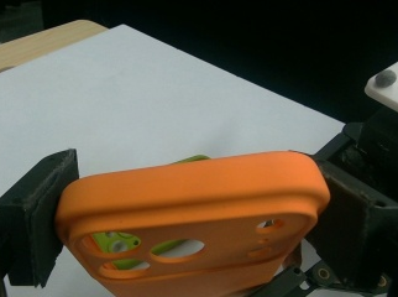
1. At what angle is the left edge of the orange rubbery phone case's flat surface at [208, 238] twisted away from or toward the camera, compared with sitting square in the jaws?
toward the camera by 2°
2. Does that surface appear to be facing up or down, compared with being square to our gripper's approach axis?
down
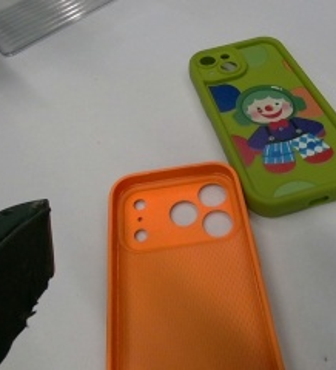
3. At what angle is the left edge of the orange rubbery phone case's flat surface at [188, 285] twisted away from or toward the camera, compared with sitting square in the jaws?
away from the camera by 8°
